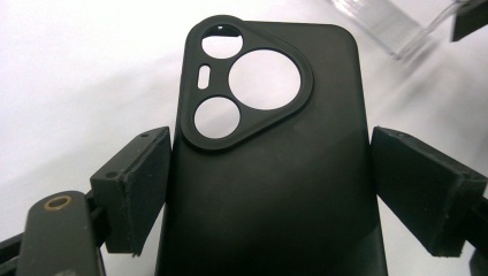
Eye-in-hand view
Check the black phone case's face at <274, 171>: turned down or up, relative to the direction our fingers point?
up
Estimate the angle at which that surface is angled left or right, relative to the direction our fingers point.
0 deg
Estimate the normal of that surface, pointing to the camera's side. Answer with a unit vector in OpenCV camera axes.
x=0.00, y=-0.25, z=-0.97
